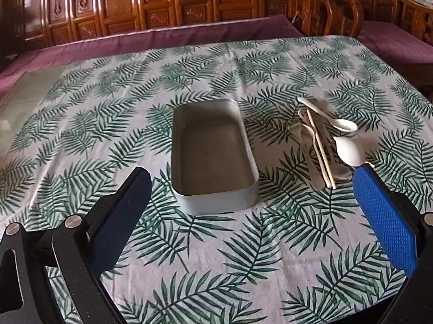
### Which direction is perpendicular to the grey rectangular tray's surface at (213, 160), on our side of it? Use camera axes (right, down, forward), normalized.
x=-0.09, y=-0.63, z=-0.77

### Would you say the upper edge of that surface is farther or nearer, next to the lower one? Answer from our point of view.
farther

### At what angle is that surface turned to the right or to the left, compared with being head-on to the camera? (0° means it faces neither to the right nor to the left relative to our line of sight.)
7 degrees left

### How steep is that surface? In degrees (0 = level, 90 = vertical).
1 degree

